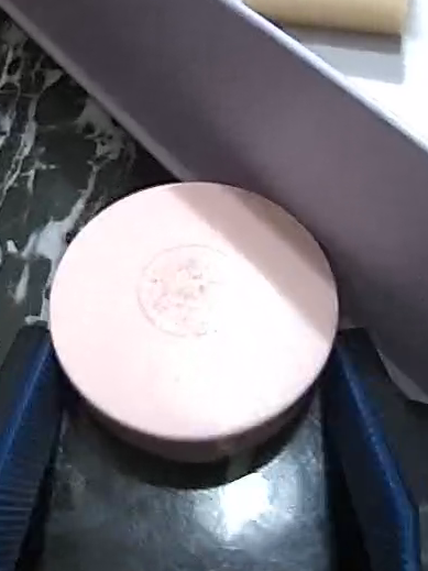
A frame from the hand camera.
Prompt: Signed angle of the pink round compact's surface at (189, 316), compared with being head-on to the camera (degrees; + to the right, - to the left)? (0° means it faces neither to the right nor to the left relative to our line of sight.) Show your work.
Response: Normal (right, down, forward): x=-0.02, y=-0.45, z=-0.89
Result: -3

